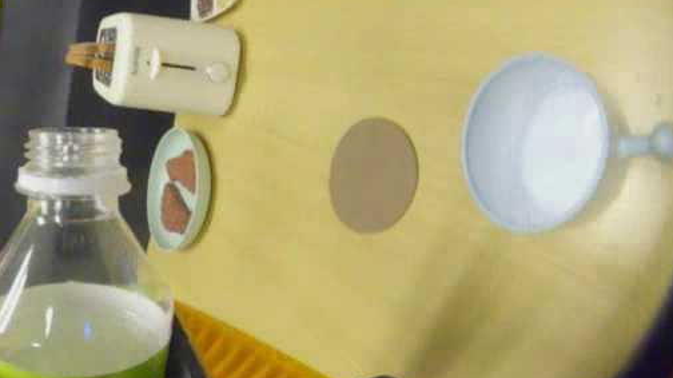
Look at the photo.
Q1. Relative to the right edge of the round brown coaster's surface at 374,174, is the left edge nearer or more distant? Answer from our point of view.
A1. more distant

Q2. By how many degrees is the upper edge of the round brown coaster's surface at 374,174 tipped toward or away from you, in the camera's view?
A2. 10° away

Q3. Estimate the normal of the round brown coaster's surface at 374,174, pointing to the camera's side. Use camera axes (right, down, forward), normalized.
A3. [-0.78, -0.11, -0.61]

